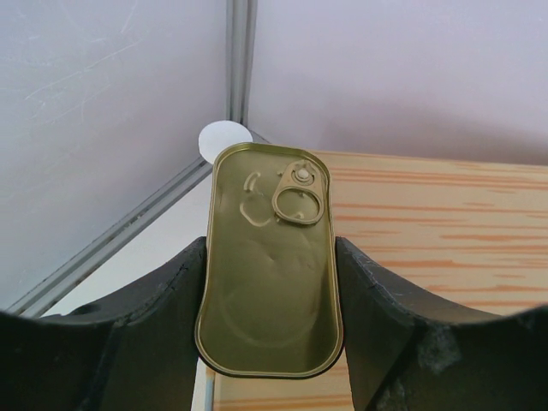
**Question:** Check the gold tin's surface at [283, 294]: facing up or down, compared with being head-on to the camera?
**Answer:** up

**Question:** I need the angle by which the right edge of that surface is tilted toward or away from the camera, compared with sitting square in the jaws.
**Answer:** 11 degrees away

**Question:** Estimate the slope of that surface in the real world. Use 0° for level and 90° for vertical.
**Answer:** 3 degrees

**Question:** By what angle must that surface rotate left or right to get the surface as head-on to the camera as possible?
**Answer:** turn it 12 degrees left

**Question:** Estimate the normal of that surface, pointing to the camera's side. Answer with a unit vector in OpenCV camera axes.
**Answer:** [0.18, -0.46, -0.87]

